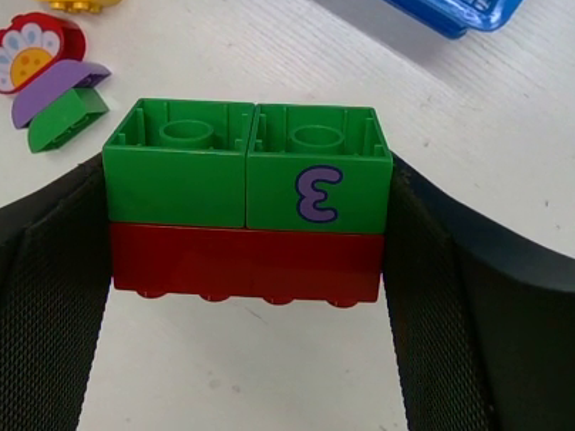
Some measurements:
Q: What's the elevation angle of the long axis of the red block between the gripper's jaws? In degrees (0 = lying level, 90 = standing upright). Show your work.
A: Ends: right 382,272; left 107,257
Axis, left to right (right, down, forward): (1.00, 0.05, 0.01)
Up: (-0.11, 0.21, -0.97)
Result: 6 deg.
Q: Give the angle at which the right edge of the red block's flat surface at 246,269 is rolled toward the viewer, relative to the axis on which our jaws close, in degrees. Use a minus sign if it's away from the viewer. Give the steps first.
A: Normal (right, down, forward): (-0.01, 0.54, -0.84)
Line between the fingertips: (1.00, 0.01, 0.03)
Result: 2
